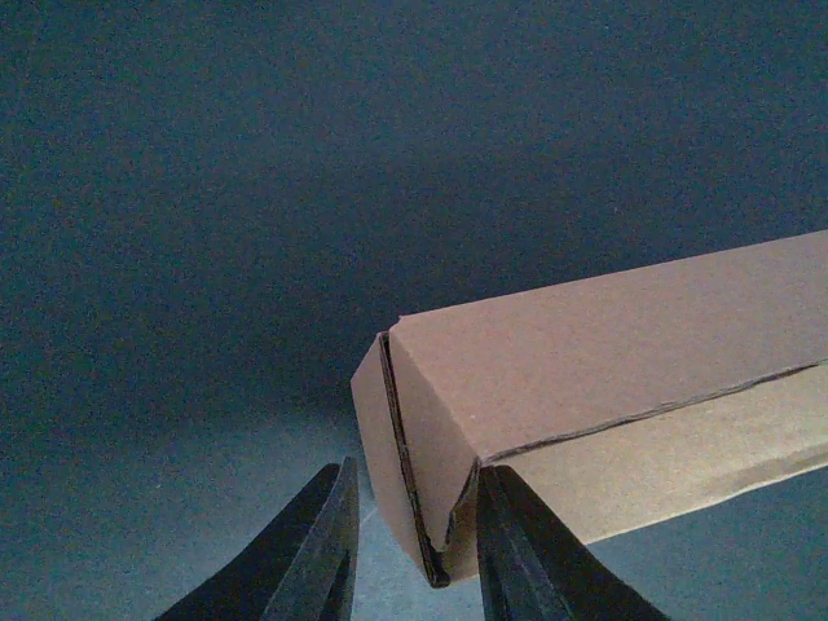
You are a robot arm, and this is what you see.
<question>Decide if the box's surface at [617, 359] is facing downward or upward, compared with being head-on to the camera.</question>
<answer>up</answer>
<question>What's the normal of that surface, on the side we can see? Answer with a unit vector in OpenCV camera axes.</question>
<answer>x=0.00, y=-0.84, z=-0.55</answer>
